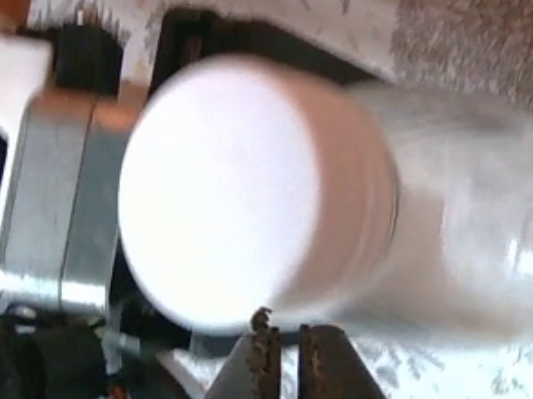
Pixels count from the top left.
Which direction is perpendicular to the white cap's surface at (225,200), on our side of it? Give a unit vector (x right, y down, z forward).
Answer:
(-0.53, 0.01, -0.85)
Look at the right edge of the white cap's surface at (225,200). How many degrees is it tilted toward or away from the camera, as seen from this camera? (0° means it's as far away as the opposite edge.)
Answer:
35° toward the camera.
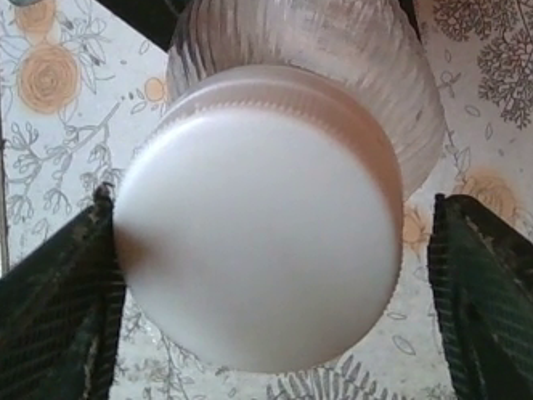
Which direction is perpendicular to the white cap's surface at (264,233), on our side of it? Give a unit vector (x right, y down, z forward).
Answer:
(-0.14, 0.43, -0.89)
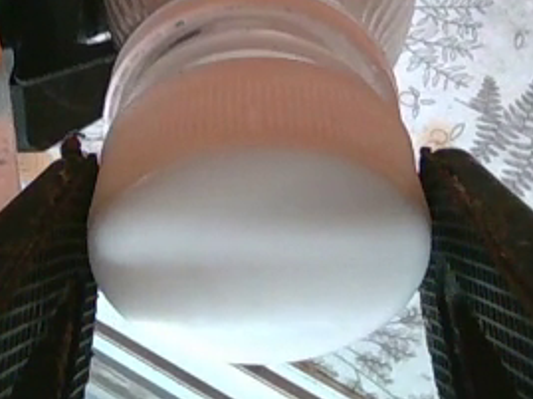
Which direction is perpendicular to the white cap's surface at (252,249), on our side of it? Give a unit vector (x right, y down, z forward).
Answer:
(0.03, 0.67, -0.74)
